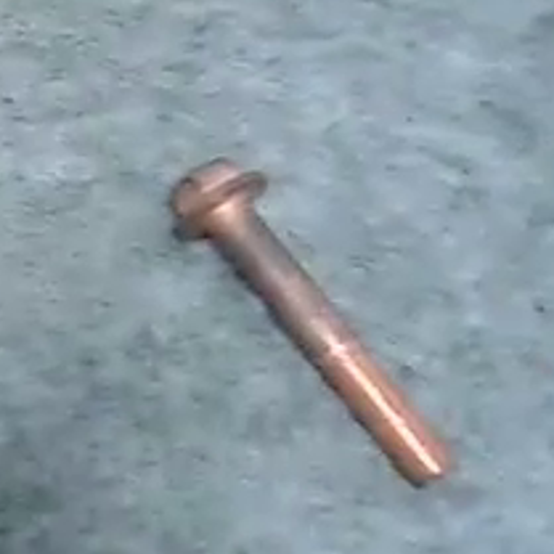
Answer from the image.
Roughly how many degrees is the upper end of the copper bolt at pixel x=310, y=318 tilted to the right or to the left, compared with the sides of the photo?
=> 39 degrees left
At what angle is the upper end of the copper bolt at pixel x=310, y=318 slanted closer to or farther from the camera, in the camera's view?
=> 11 degrees farther
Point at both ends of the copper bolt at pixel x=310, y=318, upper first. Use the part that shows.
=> x=192, y=171 and x=439, y=477
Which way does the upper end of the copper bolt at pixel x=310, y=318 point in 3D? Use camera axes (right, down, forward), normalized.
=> x=-0.58, y=-0.78, z=0.23
